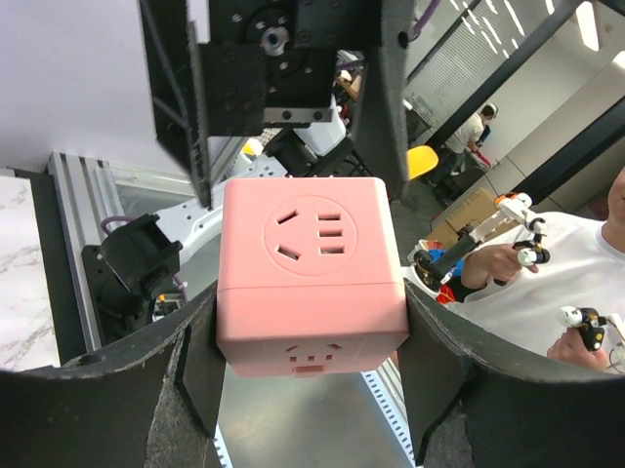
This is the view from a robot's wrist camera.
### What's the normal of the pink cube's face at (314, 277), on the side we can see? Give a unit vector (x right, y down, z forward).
x=0.06, y=-0.50, z=-0.87

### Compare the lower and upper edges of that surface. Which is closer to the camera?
The lower edge.

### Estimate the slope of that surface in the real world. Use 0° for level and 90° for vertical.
40 deg.

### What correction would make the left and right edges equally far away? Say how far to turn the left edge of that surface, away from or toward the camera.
Turn it 4 deg away from the camera.

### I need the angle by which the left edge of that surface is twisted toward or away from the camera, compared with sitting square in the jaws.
4 deg toward the camera.

